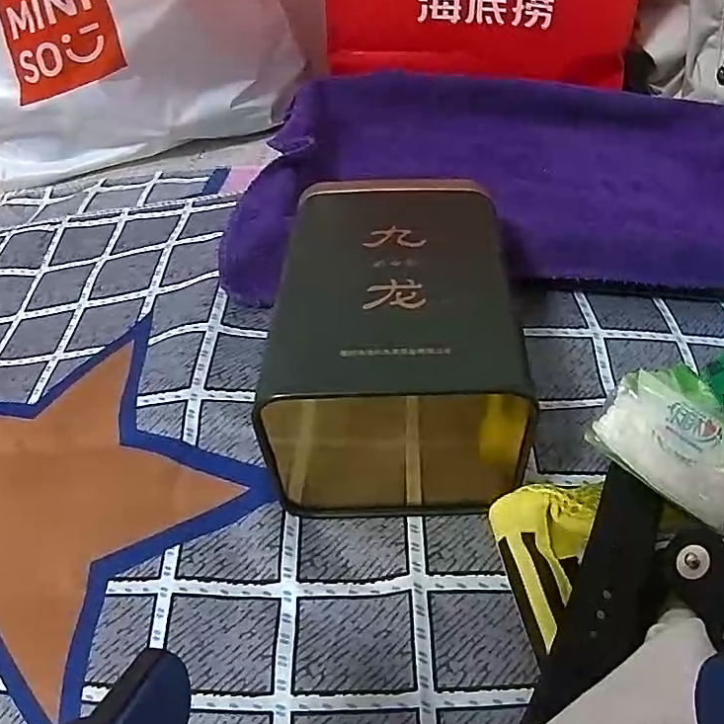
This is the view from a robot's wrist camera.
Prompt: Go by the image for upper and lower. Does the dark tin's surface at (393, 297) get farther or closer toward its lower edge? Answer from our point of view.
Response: Closer.

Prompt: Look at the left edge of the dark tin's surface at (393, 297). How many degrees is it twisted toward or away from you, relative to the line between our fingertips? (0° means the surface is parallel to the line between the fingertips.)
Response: Toward by 1 deg.

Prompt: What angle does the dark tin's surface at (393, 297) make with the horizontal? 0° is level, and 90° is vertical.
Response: 2 deg.

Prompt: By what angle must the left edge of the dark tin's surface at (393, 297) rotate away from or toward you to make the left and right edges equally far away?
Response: Turn it toward me by 2 deg.

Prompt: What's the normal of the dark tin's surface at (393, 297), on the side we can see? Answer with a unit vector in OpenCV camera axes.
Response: x=-0.07, y=-0.70, z=-0.71

